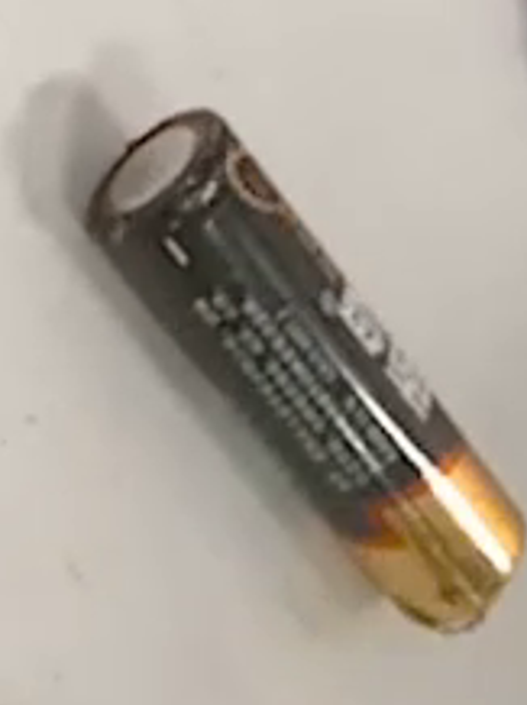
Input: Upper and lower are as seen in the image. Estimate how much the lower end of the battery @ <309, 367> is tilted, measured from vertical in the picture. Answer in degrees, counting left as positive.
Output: -38
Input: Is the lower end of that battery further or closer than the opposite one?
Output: further
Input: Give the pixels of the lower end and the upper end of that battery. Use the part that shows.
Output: <495, 606> and <133, 138>
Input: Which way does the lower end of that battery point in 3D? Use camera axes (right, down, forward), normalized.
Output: (0.57, 0.69, 0.44)
